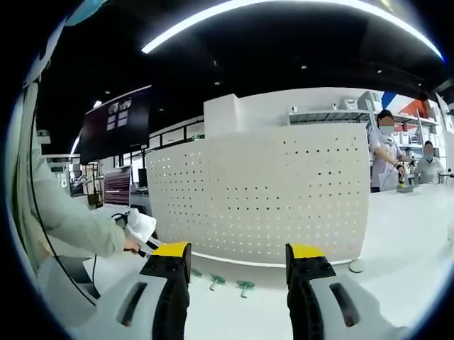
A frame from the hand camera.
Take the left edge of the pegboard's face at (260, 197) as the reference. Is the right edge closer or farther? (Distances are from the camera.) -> closer
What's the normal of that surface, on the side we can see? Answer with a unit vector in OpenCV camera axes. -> [-0.41, 0.05, -0.91]
